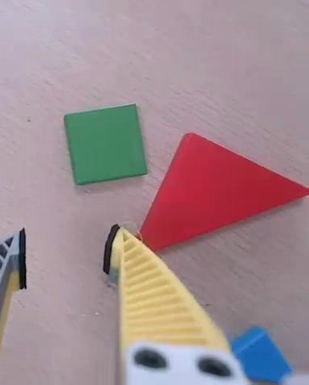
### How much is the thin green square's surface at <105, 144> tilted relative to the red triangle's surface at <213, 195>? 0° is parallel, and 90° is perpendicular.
4°

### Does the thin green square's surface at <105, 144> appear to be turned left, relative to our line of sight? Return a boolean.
false

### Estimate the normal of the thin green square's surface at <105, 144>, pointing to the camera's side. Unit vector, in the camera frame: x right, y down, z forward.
x=0.31, y=0.03, z=-0.95

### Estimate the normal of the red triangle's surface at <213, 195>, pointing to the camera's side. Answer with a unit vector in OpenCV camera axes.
x=0.25, y=0.00, z=-0.97

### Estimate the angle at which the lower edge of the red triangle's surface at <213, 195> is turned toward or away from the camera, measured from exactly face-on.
away from the camera by 1°

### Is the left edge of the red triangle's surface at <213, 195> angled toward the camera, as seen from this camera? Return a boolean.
true

